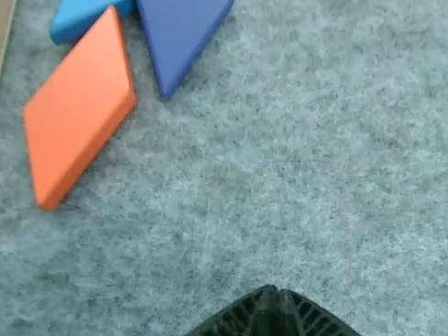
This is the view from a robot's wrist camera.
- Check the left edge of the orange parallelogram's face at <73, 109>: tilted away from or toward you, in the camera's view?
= Away from me.
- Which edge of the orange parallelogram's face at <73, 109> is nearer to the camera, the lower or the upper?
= The lower edge.
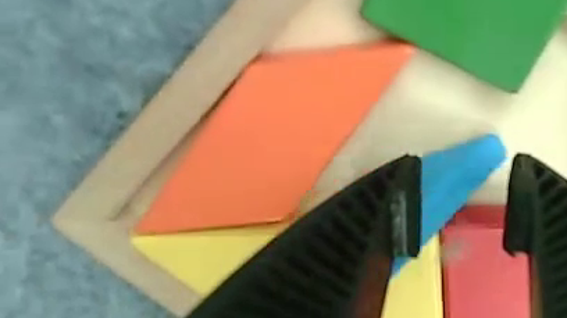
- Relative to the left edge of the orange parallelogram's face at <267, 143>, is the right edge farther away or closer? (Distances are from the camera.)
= Closer.
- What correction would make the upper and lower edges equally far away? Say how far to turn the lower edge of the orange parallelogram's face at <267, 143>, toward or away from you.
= Turn it toward me by 23 degrees.
